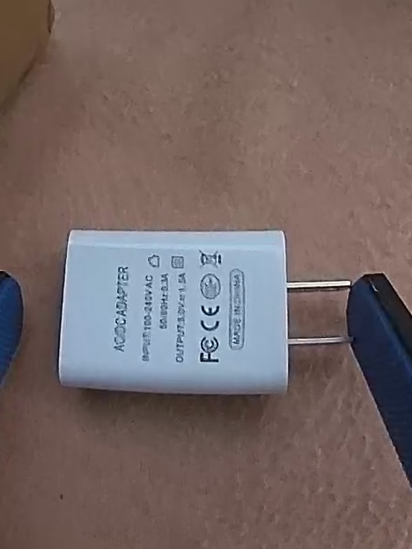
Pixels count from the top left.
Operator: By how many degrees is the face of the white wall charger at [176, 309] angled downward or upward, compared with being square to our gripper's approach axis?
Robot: Up by 41°.
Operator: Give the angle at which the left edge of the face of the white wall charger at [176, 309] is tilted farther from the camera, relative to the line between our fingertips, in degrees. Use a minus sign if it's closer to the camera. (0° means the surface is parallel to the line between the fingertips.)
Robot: 2
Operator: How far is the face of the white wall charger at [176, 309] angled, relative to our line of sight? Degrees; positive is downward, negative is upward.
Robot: -8
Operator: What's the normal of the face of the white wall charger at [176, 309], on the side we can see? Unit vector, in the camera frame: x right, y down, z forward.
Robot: (0.01, -0.21, -0.98)
